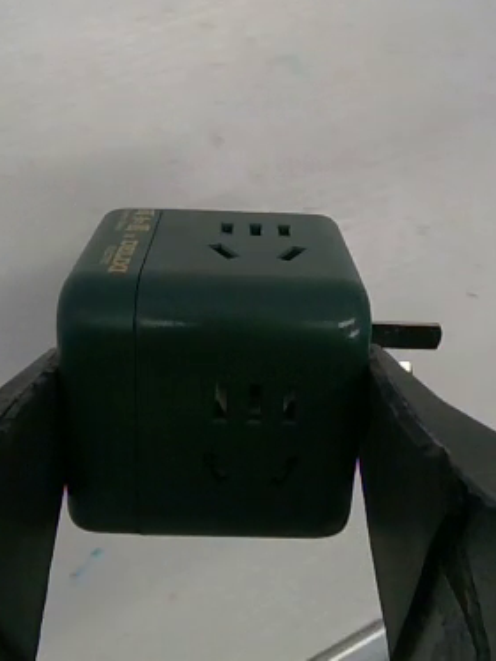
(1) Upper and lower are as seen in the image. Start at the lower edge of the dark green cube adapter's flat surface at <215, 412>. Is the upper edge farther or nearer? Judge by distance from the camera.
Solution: nearer
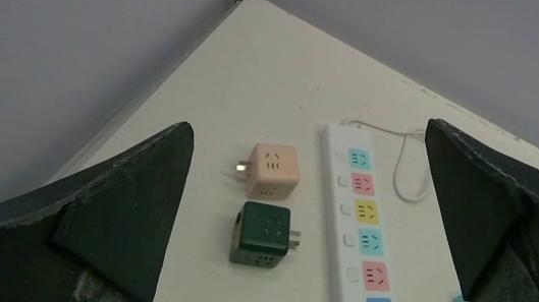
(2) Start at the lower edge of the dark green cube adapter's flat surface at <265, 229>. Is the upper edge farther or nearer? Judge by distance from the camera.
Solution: farther
